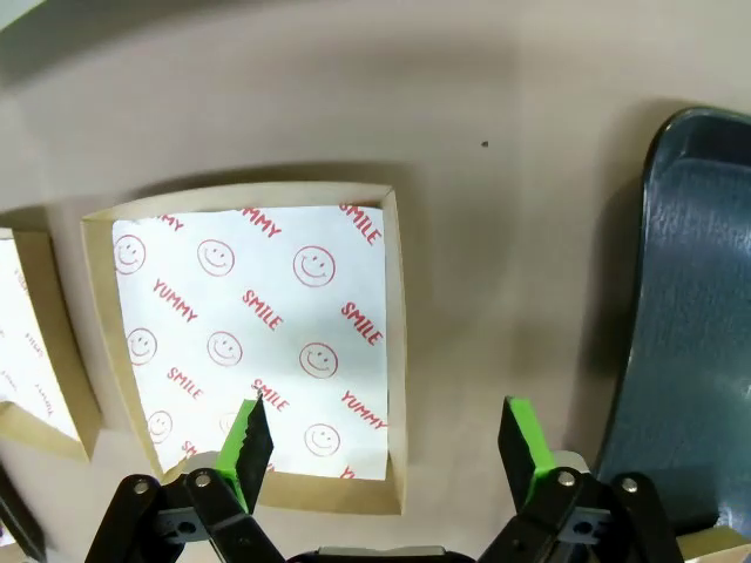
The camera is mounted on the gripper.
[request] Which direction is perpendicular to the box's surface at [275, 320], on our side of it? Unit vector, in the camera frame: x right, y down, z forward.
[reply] [-0.07, 0.30, -0.95]
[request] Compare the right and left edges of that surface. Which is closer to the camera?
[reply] The right edge
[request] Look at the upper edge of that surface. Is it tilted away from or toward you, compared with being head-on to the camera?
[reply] Toward me
